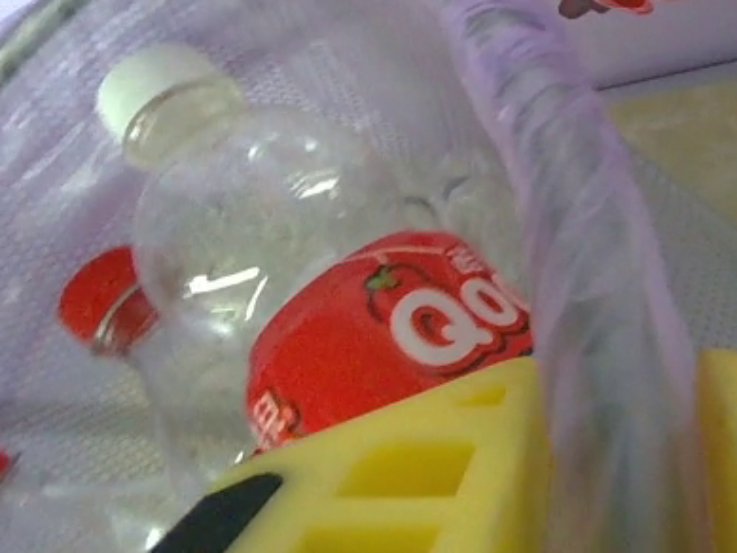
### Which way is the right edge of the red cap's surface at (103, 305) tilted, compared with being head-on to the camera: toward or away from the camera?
Toward.

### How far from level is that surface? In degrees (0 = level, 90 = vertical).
26°.

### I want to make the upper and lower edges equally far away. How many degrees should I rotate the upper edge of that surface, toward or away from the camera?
Turn it 6° toward the camera.

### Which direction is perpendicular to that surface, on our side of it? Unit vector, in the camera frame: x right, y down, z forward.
(-0.43, -0.08, -0.90)

